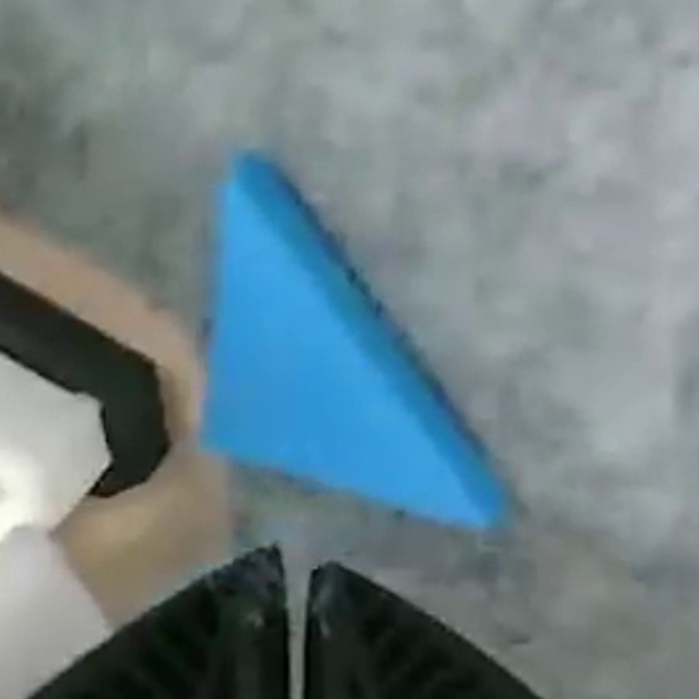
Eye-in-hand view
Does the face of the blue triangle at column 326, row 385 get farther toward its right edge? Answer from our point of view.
no
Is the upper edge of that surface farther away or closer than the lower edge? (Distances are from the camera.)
closer
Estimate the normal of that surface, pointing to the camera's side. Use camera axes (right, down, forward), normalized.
x=-0.36, y=0.47, z=-0.81
